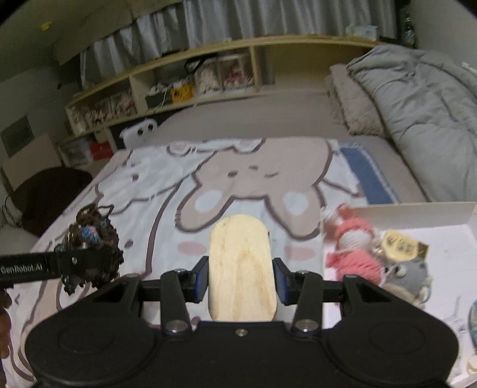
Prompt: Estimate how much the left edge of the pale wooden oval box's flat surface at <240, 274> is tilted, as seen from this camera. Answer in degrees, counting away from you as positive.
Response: 3

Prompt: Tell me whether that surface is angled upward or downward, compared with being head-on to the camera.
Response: Up

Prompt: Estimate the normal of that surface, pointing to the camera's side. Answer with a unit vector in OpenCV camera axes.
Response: (-0.05, -0.72, -0.69)

